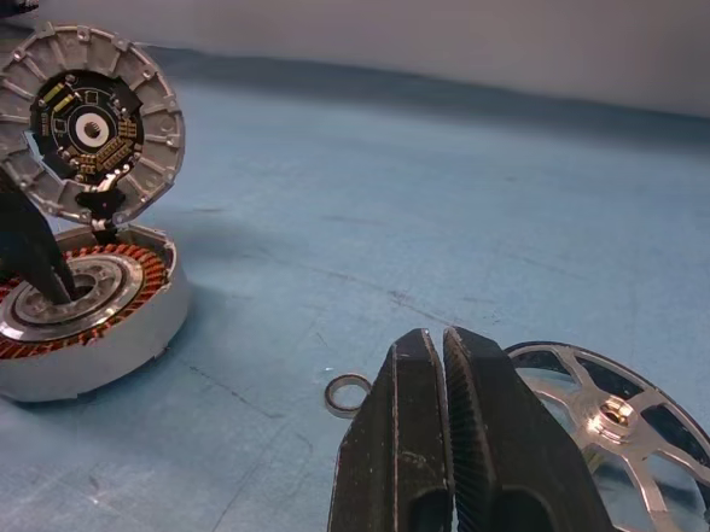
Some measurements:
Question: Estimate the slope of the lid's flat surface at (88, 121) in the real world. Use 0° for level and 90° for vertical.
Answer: 70 degrees

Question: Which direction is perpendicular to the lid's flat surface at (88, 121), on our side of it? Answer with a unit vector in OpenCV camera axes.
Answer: (0.29, 0.26, -0.92)

